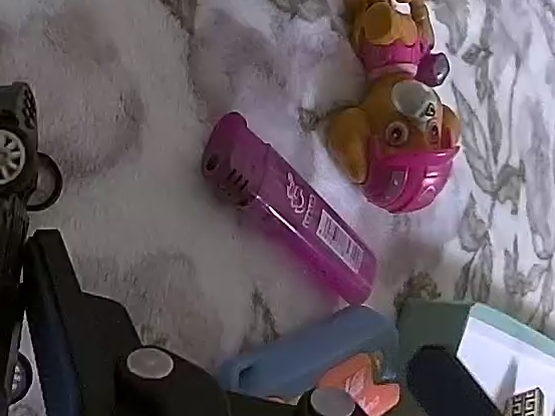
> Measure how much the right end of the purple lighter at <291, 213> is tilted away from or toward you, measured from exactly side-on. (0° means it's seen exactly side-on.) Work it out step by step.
Ends: right <371, 293>; left <207, 134>
Axis, left to right (right, down, forward): [0.59, 0.53, 0.61]
Result: 40° away
